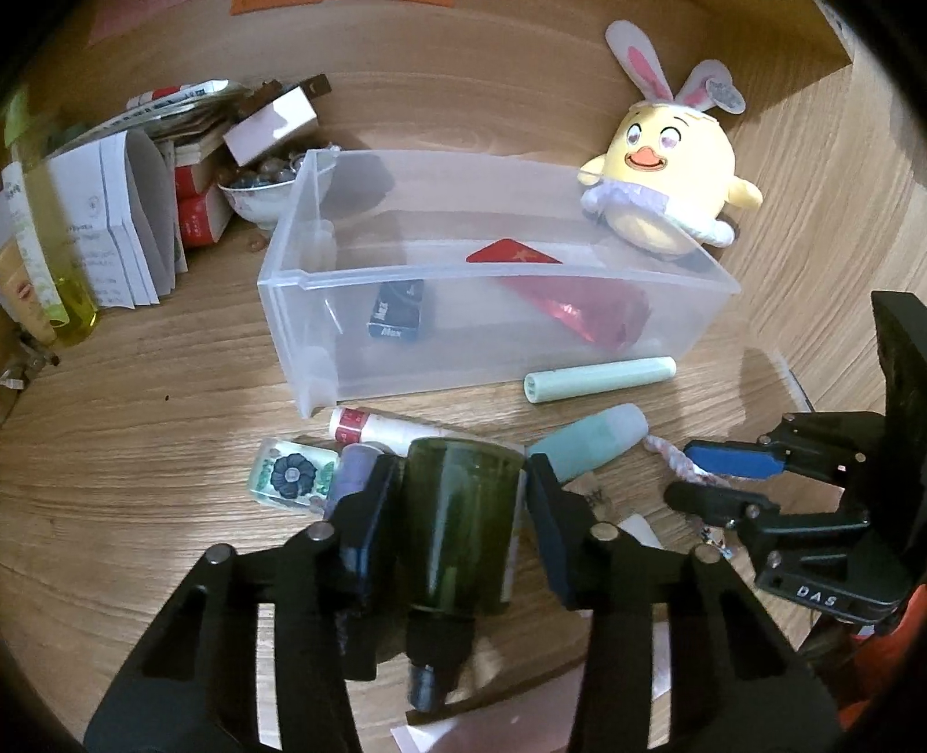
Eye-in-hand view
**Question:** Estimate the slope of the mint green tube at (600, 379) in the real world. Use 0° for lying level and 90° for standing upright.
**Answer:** 1 degree

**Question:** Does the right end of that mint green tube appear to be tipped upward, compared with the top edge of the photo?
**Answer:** yes

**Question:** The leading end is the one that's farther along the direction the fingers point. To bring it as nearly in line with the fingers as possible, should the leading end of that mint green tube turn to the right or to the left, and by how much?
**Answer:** turn it left by 74 degrees

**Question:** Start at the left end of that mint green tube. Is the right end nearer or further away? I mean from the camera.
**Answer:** further away

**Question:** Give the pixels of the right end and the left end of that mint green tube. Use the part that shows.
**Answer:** (676, 366) and (523, 390)

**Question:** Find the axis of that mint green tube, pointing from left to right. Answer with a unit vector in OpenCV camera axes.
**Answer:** (0.96, -0.12, 0.27)

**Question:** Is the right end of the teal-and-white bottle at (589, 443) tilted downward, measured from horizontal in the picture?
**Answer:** no

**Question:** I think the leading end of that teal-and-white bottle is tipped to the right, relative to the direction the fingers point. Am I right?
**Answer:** yes

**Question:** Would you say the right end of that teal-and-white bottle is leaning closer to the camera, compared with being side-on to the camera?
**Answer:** no

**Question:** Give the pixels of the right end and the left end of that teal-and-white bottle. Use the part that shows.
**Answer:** (644, 415) and (532, 469)

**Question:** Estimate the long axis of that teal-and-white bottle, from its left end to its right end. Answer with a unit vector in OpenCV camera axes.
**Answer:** (0.90, -0.24, 0.36)

